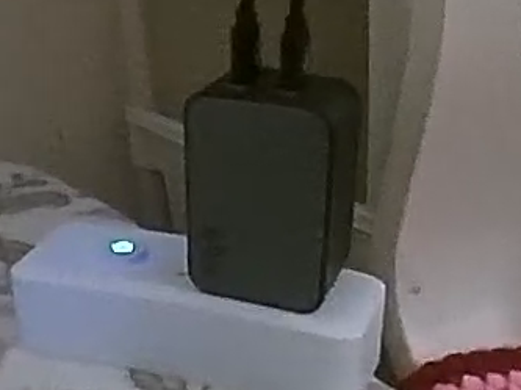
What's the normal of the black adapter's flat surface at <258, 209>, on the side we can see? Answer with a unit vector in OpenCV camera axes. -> x=-0.27, y=0.38, z=-0.88
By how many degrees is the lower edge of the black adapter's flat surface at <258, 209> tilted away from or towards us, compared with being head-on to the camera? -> 24 degrees away
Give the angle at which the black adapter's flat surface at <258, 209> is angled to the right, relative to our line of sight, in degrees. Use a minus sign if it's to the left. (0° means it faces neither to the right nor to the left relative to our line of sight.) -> -17
